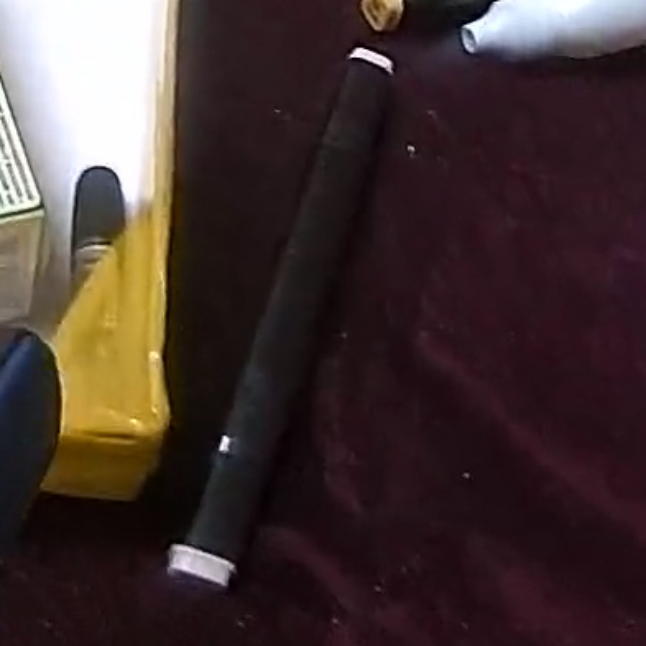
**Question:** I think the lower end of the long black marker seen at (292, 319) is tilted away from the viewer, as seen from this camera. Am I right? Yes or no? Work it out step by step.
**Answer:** Ends: lower (204, 584); upper (382, 53)
Axis, upper to lower (right, down, forward): [-0.26, 0.83, -0.49]
Result: No.

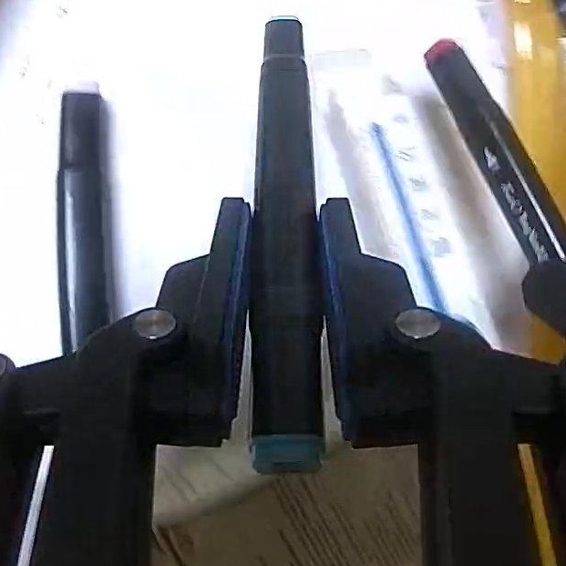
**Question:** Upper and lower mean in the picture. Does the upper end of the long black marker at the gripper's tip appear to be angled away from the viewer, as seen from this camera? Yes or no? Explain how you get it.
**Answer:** Ends: upper (284, 18); lower (285, 472)
Axis, lower to upper (right, down, forward): [0.00, -0.89, 0.46]
Result: Yes.

